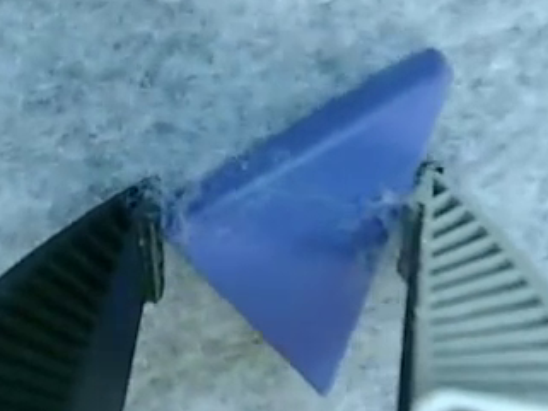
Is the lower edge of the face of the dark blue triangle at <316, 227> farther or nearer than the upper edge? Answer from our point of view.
Farther
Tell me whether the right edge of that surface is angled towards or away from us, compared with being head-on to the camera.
Away from us
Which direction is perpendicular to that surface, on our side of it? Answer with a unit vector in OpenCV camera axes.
x=0.15, y=0.62, z=-0.77
